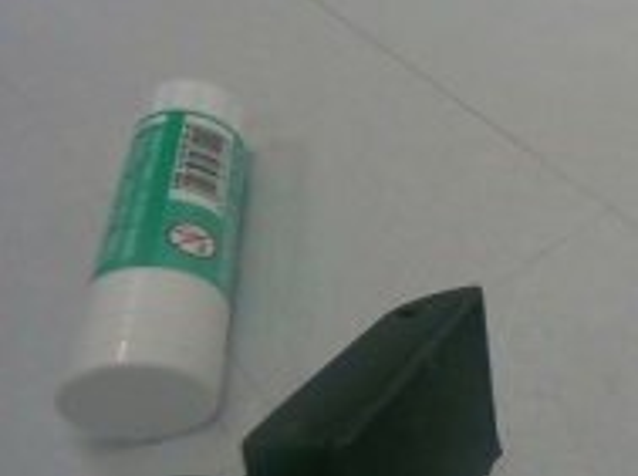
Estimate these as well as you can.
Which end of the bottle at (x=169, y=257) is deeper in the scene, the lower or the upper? upper
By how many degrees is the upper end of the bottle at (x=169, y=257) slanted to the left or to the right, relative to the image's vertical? 12 degrees right
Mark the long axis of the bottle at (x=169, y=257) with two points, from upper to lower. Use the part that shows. (x=207, y=83) and (x=129, y=438)
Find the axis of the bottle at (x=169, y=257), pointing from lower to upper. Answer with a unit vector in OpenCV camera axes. (0.04, -0.70, 0.71)
